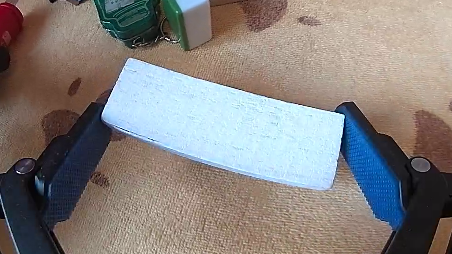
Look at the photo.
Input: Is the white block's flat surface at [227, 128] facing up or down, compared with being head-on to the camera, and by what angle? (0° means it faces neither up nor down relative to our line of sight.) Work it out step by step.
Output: Normal (right, down, forward): [0.02, -0.18, -0.98]
Result: 10° up.
